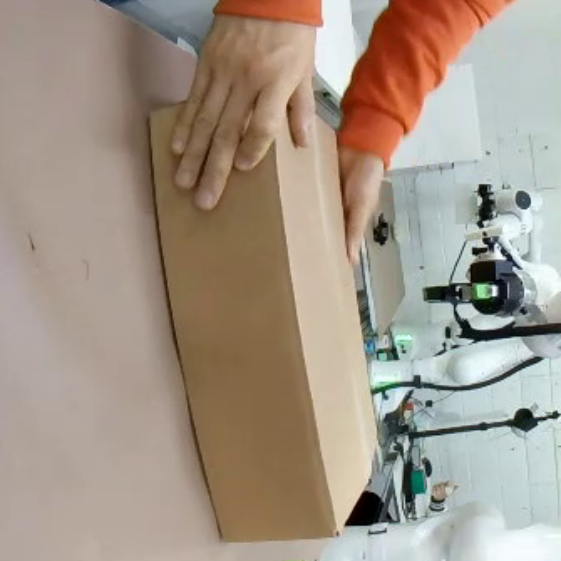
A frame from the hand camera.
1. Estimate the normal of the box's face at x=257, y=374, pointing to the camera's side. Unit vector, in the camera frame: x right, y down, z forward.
(-0.30, 0.12, -0.95)
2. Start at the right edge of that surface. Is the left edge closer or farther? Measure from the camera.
farther
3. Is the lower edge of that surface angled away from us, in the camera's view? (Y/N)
Y
